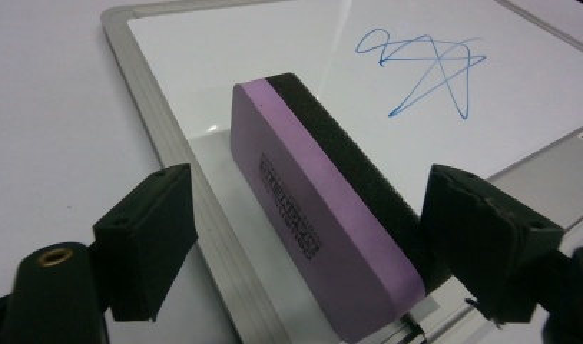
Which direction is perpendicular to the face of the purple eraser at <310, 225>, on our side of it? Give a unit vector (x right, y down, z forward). [-0.82, 0.30, -0.48]
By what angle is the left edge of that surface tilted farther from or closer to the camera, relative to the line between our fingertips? farther by 57 deg
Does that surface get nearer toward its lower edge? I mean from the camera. no
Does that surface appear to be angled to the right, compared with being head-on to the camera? no
